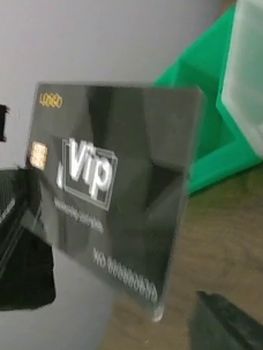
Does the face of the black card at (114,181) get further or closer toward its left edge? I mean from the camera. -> Further.
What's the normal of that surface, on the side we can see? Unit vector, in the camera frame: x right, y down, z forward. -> (-0.78, -0.09, -0.62)
